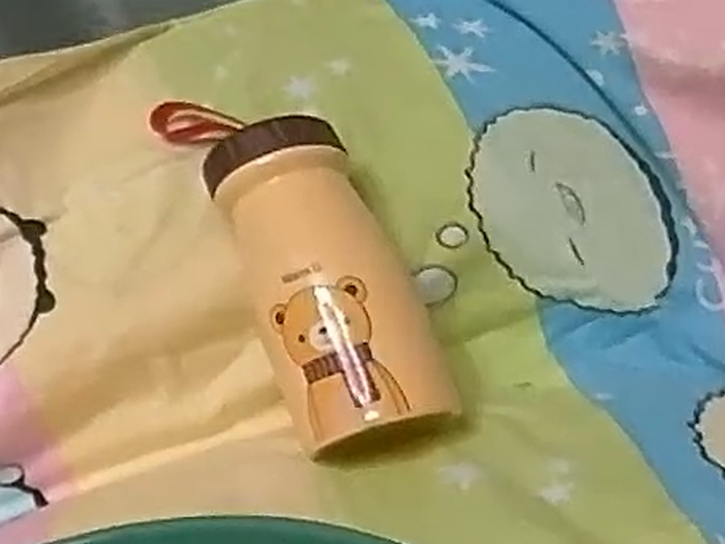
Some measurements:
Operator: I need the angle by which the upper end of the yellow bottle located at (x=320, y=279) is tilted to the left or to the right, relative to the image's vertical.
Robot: To the left by 21°.
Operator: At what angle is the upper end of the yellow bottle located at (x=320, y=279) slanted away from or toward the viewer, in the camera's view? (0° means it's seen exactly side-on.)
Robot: Away from the viewer by 24°.
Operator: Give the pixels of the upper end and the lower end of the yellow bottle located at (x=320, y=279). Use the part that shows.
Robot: (x=255, y=122) and (x=377, y=440)
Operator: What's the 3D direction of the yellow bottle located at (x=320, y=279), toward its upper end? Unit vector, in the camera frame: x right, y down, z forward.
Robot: (-0.30, -0.87, 0.39)
